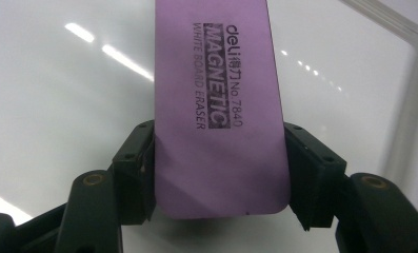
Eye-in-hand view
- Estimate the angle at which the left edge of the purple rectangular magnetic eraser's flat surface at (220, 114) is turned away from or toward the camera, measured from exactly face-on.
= 6 degrees toward.
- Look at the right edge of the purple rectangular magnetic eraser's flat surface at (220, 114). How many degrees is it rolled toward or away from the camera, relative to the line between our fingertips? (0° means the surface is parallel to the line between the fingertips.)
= 1 degree toward.
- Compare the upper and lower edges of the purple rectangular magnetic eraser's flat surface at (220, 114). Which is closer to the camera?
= Lower.
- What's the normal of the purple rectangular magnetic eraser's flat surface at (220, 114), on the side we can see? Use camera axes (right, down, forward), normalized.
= [0.05, -0.20, -0.98]
